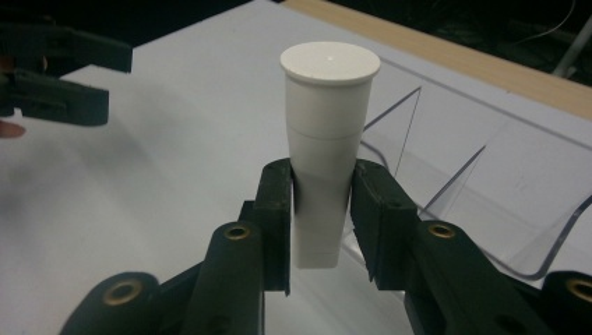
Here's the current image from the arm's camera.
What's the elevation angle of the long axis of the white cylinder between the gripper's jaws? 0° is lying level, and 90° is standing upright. 79°
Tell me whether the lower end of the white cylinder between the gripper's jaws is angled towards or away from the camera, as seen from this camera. away
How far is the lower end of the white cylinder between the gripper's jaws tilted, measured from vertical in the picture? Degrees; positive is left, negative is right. 3
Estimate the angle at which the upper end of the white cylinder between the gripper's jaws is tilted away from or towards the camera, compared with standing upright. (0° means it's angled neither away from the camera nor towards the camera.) away by 11°
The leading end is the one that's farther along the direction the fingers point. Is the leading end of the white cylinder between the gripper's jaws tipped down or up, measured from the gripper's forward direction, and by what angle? down by 70°
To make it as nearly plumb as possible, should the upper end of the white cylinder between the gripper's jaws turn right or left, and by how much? turn it left by 2°
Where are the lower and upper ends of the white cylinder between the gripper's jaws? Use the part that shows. column 316, row 268 and column 327, row 42
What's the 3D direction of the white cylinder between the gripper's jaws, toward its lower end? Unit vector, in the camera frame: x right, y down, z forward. x=0.01, y=0.79, z=0.62
